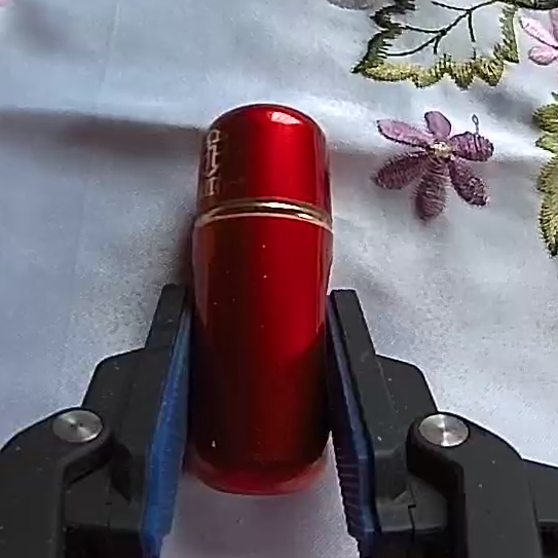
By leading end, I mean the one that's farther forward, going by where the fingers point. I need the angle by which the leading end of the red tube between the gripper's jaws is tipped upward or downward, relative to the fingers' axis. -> up by 55°
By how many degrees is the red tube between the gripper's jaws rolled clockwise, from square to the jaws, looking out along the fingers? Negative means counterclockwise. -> 3
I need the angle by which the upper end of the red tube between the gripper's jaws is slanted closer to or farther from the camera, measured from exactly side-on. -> farther by 7°
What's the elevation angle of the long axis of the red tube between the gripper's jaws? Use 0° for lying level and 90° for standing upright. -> 9°
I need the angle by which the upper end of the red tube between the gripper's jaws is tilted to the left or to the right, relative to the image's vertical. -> right by 2°
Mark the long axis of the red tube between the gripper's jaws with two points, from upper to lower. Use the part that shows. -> (271, 105) and (256, 494)
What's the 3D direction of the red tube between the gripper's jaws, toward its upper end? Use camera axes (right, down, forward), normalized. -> [0.03, -0.99, 0.14]
